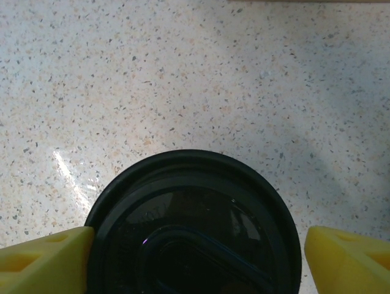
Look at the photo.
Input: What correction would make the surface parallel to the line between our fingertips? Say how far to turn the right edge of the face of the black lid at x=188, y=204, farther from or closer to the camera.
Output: 0°.
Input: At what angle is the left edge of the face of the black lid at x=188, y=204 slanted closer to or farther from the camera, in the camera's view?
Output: Farther from the camera by 2°.
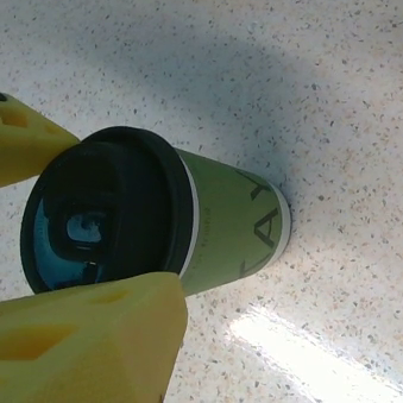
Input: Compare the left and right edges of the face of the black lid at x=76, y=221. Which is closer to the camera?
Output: The right edge.
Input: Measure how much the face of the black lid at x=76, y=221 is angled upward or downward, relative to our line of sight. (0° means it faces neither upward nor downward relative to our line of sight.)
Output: Upward by 4°.
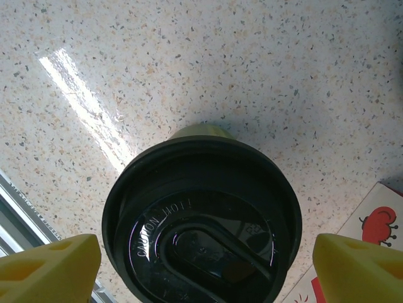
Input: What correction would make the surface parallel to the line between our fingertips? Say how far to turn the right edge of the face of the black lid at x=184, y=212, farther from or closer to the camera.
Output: Turn it farther from the camera by 1°.
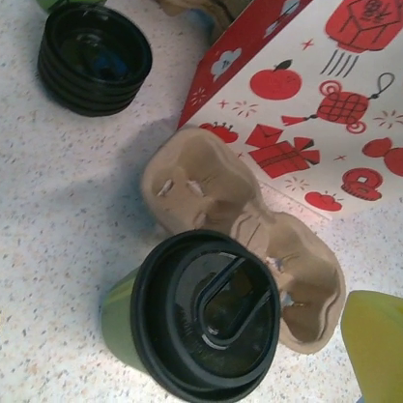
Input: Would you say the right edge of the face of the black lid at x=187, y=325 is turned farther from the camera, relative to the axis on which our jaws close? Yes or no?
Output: Yes.
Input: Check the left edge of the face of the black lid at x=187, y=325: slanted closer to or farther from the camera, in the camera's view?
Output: Closer to the camera.
